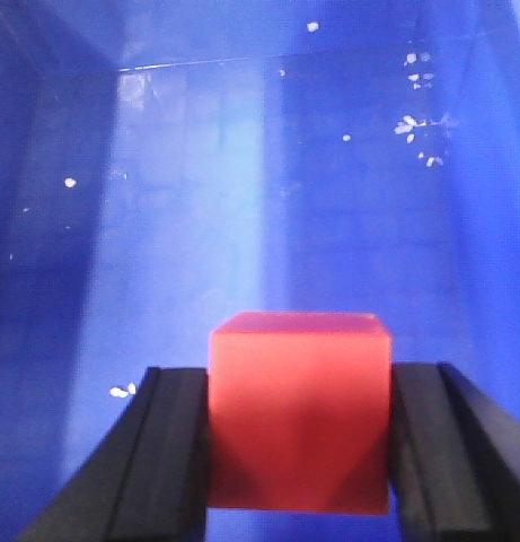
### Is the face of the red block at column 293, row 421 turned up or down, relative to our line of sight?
Down

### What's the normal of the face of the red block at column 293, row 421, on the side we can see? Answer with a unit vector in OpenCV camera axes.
x=-0.04, y=0.18, z=-0.98

